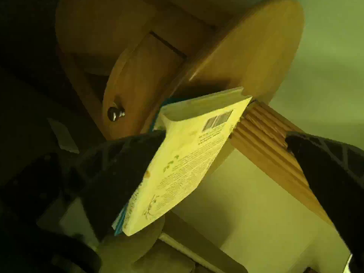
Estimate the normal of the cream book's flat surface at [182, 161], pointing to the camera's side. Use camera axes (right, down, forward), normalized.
(0.63, 0.66, -0.41)

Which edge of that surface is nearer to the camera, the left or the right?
left

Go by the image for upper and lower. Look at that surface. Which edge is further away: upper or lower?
lower

